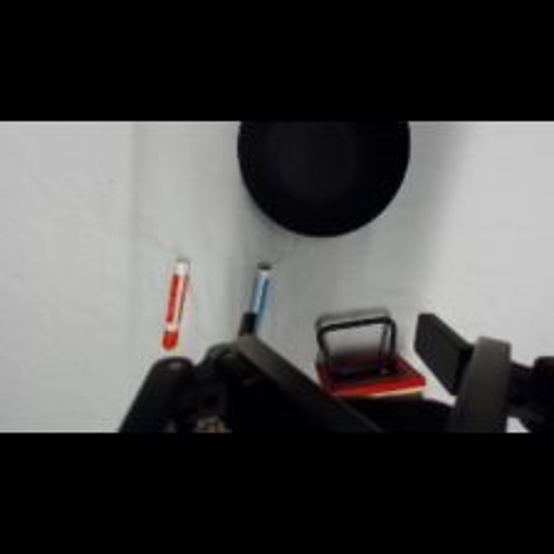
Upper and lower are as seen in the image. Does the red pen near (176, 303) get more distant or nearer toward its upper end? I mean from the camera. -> Nearer.
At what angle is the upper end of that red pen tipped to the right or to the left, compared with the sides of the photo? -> Right by 10°.
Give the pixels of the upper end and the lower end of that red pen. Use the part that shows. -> (184, 258) and (168, 350)
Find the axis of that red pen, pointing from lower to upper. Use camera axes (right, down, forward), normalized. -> x=0.22, y=-0.97, z=-0.13
